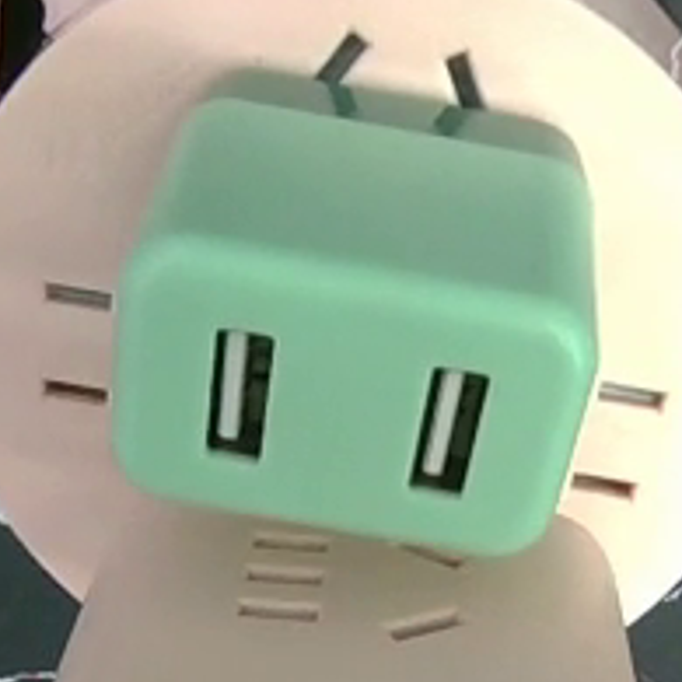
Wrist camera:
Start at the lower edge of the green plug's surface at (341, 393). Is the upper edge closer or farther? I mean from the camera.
closer
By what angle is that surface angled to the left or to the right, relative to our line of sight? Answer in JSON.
{"direction": "left", "degrees": 5}
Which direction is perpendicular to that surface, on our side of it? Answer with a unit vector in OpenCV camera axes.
(-0.08, 0.44, -0.89)
